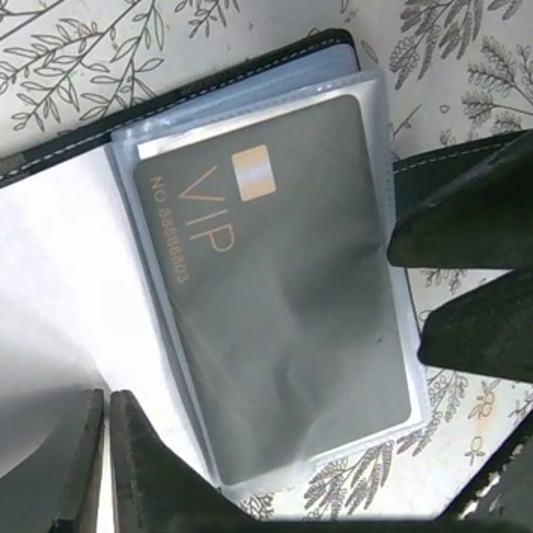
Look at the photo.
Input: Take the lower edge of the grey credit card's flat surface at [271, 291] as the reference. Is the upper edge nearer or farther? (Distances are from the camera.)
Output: nearer
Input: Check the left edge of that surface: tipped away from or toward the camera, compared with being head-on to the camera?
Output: toward the camera
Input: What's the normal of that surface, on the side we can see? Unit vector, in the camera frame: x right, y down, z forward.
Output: x=0.37, y=0.21, z=-0.91
